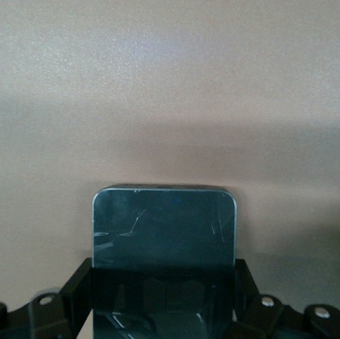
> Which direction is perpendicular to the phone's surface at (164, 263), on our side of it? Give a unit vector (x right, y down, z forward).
[-0.05, 0.03, -1.00]
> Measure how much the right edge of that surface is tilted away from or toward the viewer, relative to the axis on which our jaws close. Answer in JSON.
{"direction": "none", "degrees": 0}
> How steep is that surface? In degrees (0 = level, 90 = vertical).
11 deg
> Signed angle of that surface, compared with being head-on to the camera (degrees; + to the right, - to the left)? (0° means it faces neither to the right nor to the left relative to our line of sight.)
-4
